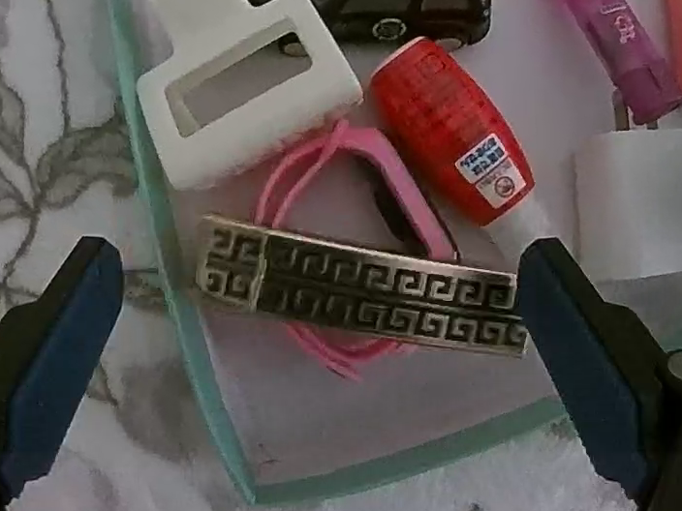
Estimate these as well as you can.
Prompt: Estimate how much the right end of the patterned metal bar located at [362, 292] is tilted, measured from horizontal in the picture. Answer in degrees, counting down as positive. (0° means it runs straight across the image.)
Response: 12

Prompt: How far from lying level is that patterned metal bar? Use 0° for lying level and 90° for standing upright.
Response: 2°

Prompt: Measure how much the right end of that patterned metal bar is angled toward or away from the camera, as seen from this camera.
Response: Away from the camera by 6°

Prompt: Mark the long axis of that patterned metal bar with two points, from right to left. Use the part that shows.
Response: [532, 322] and [194, 251]

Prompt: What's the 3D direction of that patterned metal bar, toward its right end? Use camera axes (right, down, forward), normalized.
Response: x=0.97, y=0.22, z=0.05

